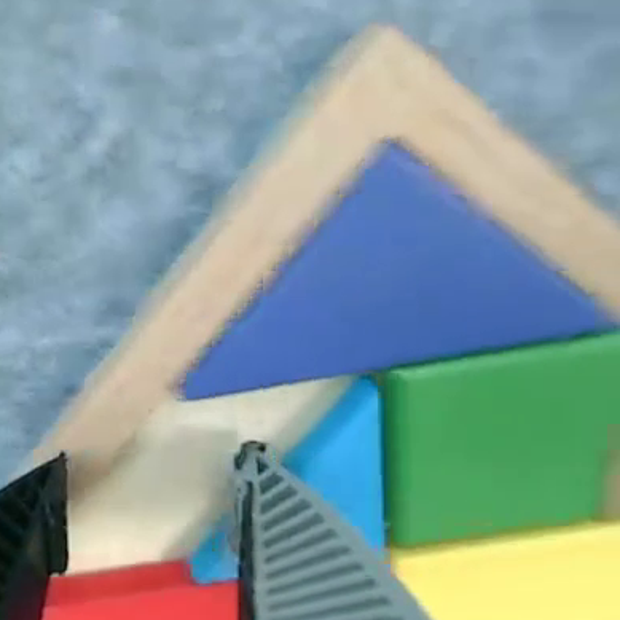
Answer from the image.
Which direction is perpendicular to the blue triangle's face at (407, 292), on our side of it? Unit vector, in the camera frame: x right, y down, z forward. [0.23, 0.35, -0.91]
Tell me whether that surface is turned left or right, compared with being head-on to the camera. right
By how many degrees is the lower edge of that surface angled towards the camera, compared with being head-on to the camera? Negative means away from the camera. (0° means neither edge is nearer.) -21
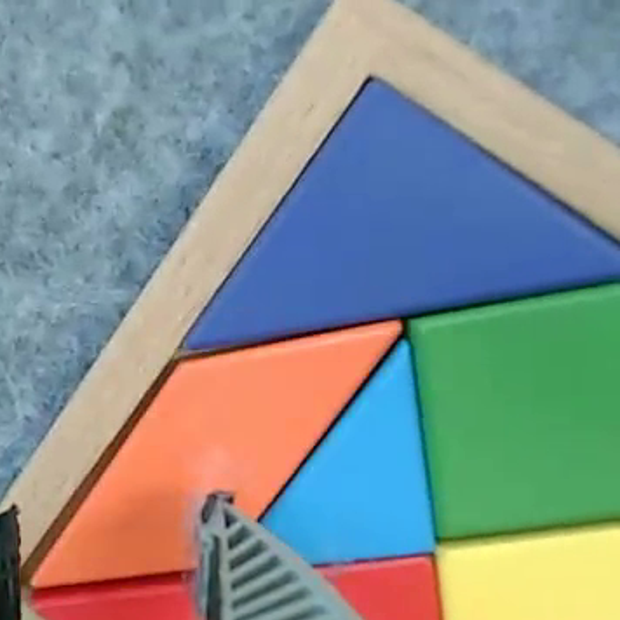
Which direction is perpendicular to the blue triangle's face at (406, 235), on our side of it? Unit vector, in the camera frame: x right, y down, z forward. [0.11, 0.08, -0.99]
